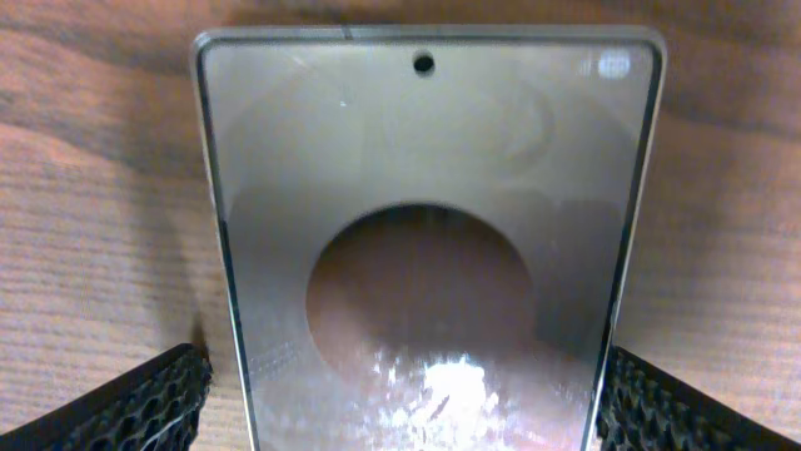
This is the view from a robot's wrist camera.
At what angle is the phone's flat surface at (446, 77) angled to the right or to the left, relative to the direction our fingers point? to the right by 1 degree
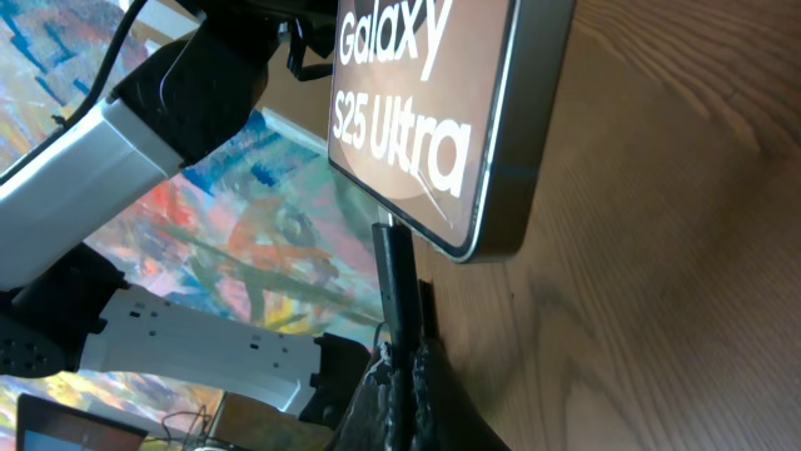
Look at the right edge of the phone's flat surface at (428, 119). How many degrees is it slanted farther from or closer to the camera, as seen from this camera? closer to the camera by 62 degrees
